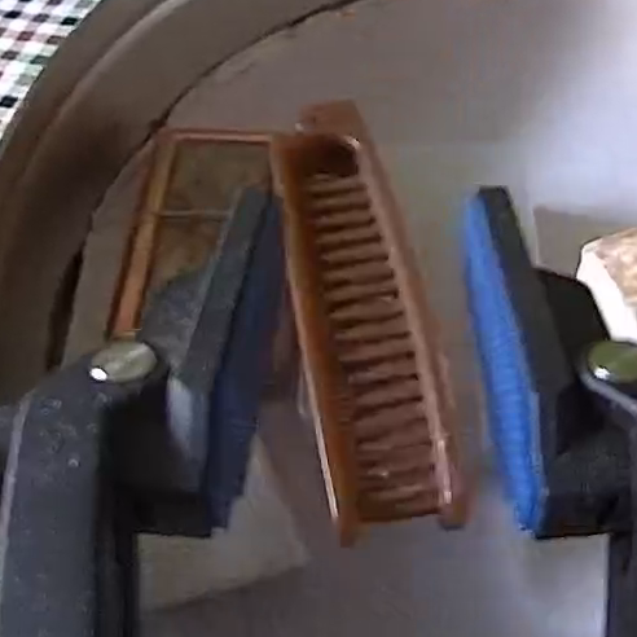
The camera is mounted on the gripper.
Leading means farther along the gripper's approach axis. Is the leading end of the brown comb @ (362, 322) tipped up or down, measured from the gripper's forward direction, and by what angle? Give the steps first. Ends: upper (317, 106); lower (410, 535)
Axis, lower to upper (right, down, forward): (-0.14, -0.84, 0.53)
Fingers: (0.04, -0.61, 0.79)
Result: 21° up
